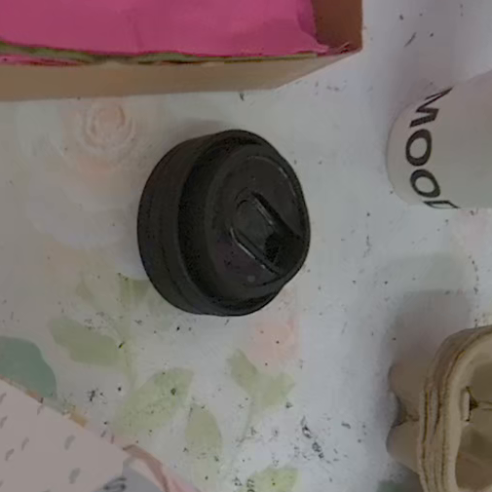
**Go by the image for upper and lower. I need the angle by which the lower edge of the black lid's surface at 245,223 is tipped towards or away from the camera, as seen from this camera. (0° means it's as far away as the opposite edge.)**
Towards by 7°

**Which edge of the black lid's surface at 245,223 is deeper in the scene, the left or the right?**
Right

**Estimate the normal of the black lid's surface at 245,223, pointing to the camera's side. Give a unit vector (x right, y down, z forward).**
x=0.65, y=-0.07, z=-0.76

